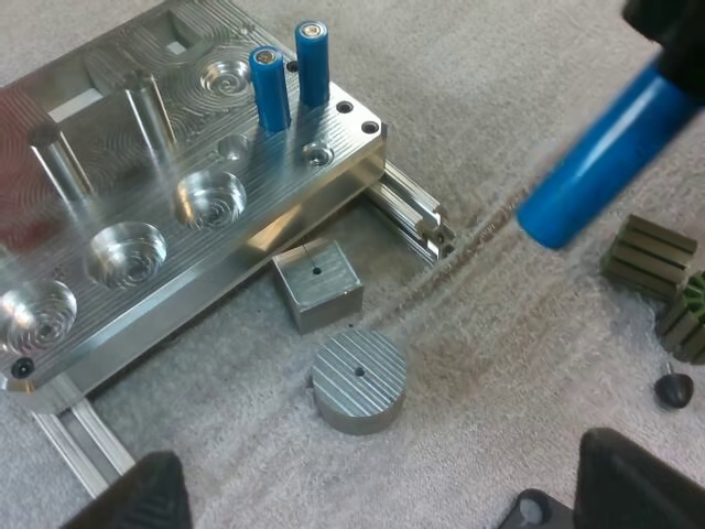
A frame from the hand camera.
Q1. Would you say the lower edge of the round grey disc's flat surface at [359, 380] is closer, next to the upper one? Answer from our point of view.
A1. Yes.

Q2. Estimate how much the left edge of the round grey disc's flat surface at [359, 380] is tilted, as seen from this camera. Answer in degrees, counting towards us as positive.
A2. 1

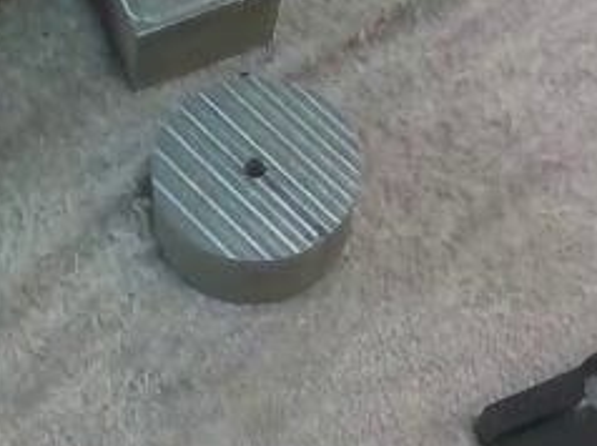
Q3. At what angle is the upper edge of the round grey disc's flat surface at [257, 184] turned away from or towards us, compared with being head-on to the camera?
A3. Away by 23 degrees.

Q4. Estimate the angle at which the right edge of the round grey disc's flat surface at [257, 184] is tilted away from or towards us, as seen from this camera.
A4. Away by 1 degree.

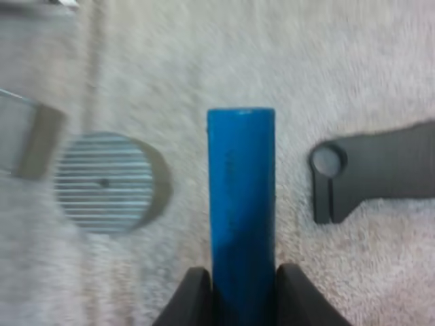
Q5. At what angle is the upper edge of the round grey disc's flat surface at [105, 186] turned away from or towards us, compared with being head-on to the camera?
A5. Towards by 4 degrees.

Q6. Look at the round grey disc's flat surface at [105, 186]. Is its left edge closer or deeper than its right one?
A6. Deeper.

